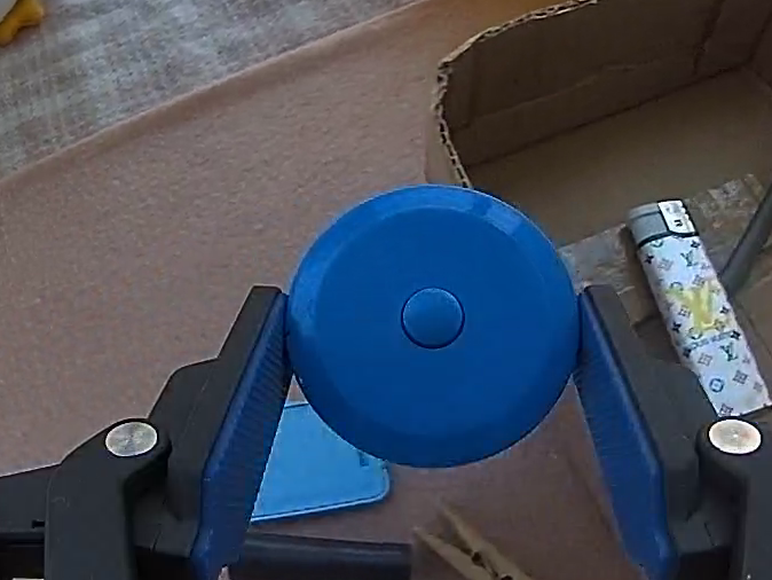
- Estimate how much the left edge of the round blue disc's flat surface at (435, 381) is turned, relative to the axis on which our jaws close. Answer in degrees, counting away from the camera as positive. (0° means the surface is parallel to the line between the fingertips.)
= 2
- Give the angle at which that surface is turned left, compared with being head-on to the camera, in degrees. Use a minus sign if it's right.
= 1
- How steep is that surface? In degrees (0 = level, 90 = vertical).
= 19 deg
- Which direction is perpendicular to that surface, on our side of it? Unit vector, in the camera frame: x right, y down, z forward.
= [-0.08, -0.10, -0.99]
